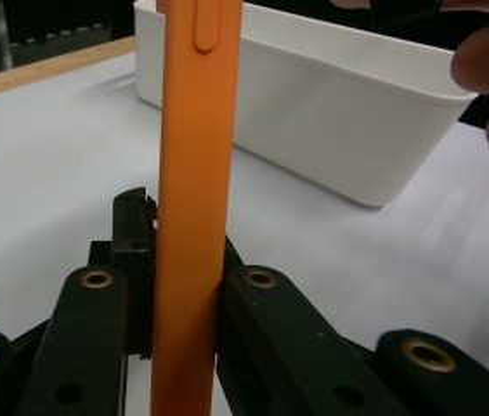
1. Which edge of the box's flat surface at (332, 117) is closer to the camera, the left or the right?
Right.
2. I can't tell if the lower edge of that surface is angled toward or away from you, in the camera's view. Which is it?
Away.
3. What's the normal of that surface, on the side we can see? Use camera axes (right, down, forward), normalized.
(-0.51, 0.49, -0.70)
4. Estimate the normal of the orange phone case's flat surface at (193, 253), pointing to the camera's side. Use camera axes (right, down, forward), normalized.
(0.30, 0.20, -0.93)
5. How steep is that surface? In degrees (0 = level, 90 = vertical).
60°.
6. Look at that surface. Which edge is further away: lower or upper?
Lower.
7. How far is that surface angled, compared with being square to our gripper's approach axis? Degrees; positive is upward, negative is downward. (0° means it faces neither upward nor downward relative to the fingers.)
6
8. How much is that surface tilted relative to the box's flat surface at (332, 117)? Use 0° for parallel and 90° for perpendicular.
53°.
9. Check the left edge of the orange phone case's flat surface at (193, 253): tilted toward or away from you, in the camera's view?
Toward.
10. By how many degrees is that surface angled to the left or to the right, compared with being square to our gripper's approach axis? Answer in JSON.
{"direction": "none", "degrees": 0}
